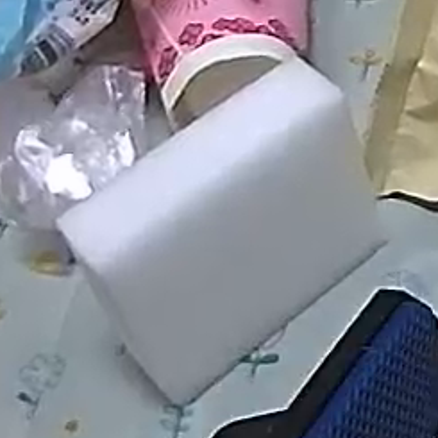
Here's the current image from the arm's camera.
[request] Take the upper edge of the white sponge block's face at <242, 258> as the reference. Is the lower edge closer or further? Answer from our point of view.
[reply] Further
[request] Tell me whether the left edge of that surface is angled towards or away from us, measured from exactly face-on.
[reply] Towards us
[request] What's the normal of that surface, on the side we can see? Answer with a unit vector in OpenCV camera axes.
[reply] (0.52, 0.46, -0.72)
